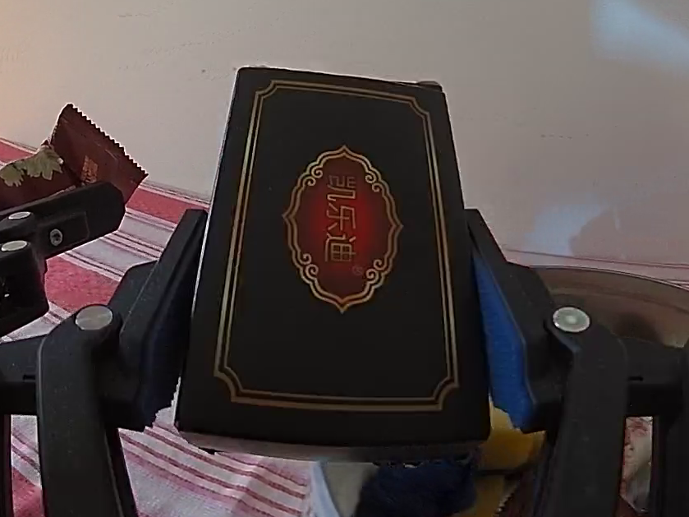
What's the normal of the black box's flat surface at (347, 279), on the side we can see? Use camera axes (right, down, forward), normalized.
[0.14, -0.44, -0.89]
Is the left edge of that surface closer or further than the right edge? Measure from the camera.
Closer.
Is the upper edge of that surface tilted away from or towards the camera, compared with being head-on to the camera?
Away.
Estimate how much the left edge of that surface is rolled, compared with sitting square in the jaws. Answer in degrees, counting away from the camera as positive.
-6
